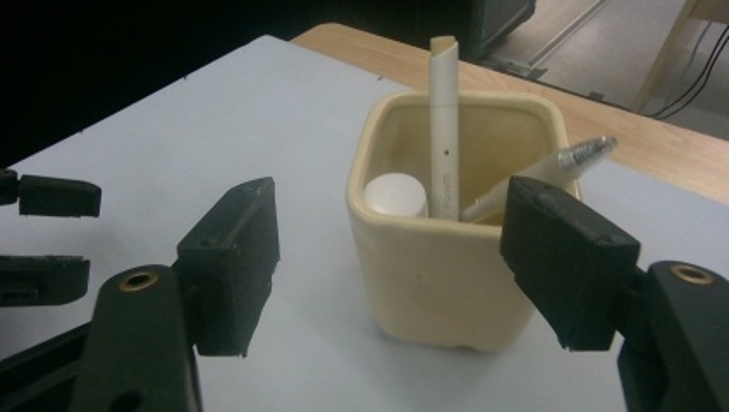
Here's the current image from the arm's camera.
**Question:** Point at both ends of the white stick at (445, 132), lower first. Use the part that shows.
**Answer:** (445, 220) and (444, 36)

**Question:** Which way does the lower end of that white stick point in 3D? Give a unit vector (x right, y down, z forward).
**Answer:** x=0.05, y=0.97, z=0.22

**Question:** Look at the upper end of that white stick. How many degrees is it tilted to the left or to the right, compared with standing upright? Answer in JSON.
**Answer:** {"direction": "left", "degrees": 5}

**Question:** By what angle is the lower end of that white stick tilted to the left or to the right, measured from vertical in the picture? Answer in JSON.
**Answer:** {"direction": "none", "degrees": 0}

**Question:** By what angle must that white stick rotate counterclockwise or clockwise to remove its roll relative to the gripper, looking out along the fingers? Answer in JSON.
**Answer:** {"turn": "CW", "degrees": 3}

